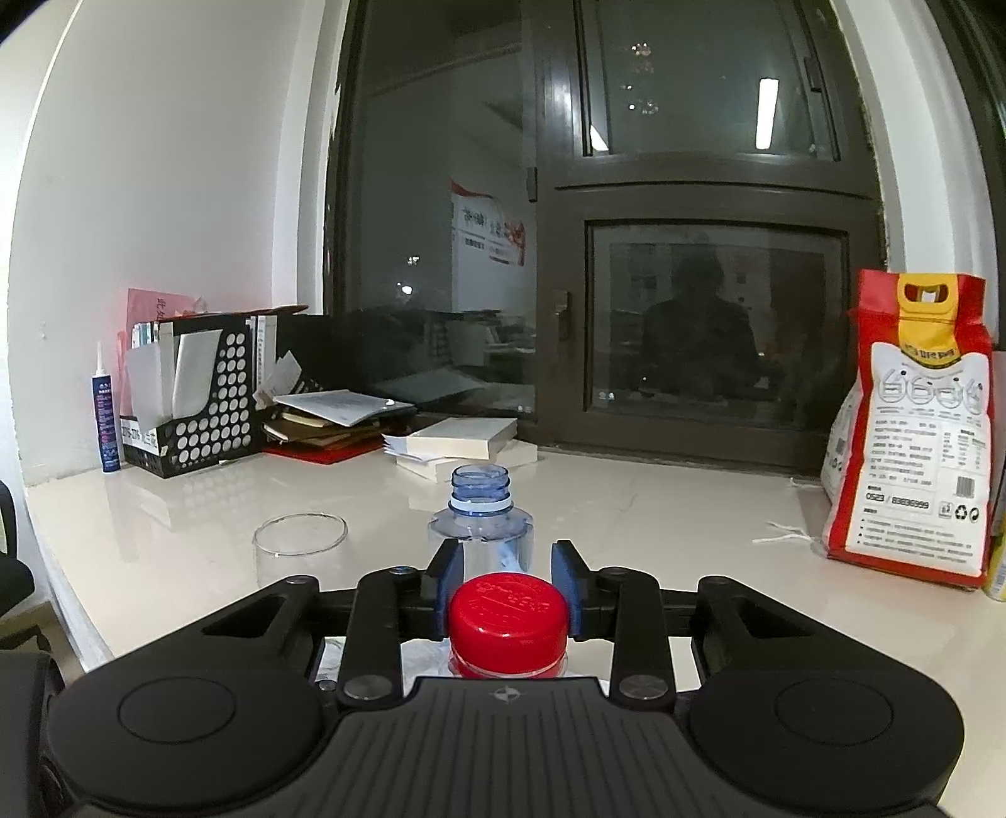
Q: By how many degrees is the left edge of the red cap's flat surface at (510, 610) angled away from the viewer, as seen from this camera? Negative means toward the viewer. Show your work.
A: Normal (right, down, forward): (0.05, -0.95, -0.31)
Result: -5
